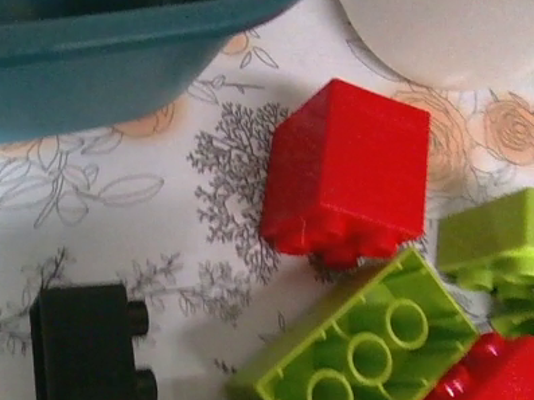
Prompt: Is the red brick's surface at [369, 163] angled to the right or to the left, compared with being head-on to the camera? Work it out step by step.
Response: Normal (right, down, forward): x=0.47, y=-0.31, z=-0.83
Result: Right

